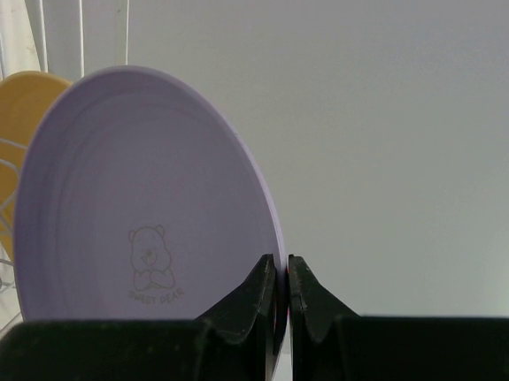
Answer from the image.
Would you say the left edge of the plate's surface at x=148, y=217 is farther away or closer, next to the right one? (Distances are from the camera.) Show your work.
Normal (right, down, forward): [-0.39, 0.06, -0.92]
Result: farther away
